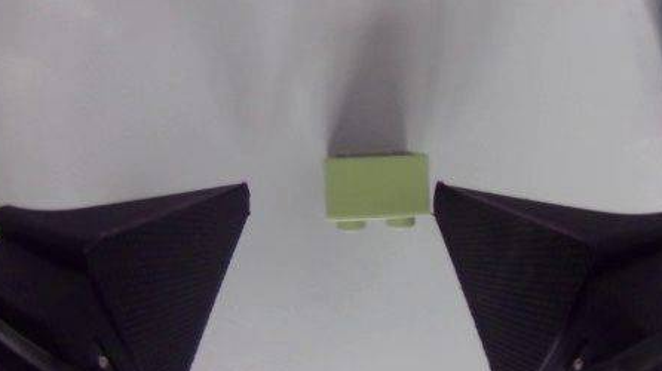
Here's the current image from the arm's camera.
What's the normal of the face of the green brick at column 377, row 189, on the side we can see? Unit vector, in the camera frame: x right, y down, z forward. (-0.02, 0.13, -0.99)
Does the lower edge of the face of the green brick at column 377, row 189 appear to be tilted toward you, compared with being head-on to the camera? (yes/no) no
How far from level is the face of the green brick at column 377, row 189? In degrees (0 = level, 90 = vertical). 1°
